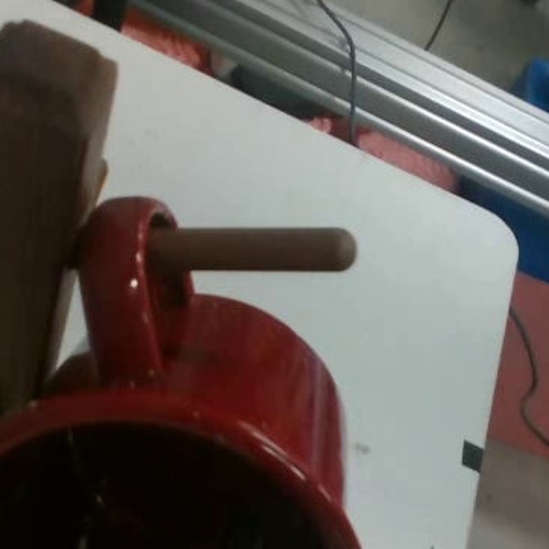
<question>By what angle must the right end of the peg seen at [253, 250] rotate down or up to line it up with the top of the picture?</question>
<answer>0 deg</answer>
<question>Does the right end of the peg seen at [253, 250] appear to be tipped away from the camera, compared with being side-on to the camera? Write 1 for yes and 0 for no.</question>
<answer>0</answer>
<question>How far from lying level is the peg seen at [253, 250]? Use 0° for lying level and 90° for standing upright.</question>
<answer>32 deg</answer>
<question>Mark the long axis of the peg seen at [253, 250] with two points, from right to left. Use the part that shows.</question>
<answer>[357, 249] and [147, 250]</answer>
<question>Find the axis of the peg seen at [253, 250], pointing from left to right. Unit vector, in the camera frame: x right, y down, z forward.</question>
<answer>x=0.95, y=0.00, z=-0.32</answer>
